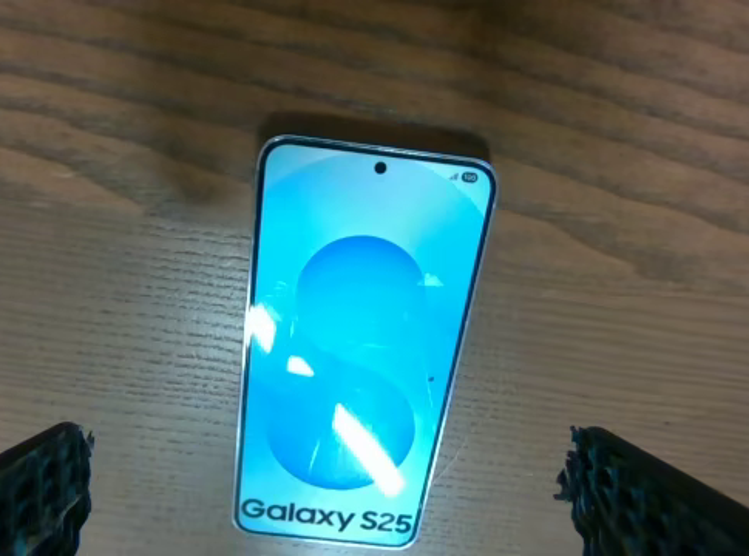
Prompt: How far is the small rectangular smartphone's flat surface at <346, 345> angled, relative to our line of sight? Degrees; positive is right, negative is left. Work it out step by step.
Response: Normal (right, down, forward): (0.09, 0.33, -0.94)
Result: 2

